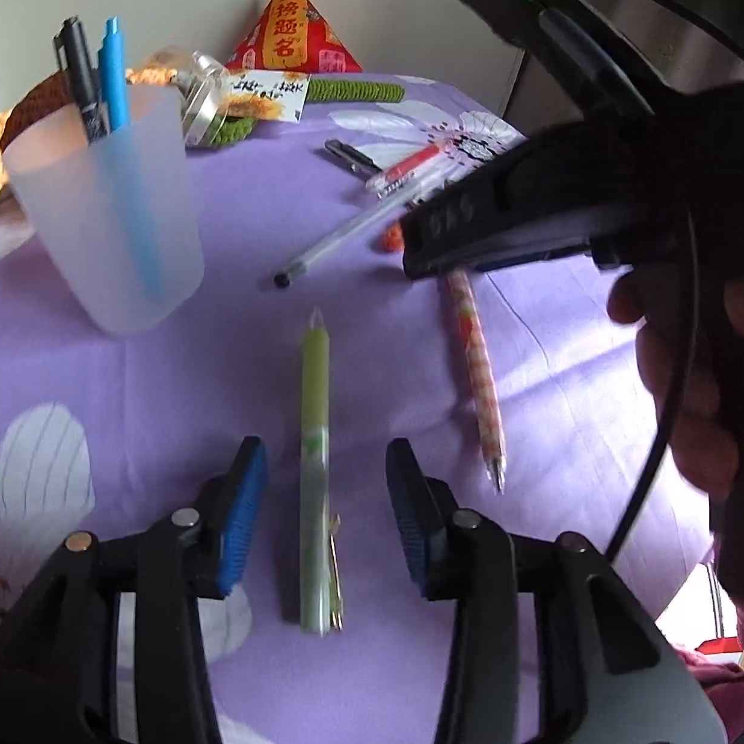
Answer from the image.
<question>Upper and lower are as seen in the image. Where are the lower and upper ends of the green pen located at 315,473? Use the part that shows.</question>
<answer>318,634 and 314,308</answer>
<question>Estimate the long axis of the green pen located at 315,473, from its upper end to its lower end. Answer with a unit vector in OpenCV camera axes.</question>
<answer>[0.08, 0.89, -0.46]</answer>
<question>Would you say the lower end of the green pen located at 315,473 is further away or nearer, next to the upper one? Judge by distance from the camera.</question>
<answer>nearer</answer>
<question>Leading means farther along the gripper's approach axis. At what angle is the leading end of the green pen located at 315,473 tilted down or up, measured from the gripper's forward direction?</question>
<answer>up by 44°</answer>
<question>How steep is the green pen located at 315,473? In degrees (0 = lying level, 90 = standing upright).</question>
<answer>0°</answer>
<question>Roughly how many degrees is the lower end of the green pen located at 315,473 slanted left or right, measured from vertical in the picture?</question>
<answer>right by 1°</answer>
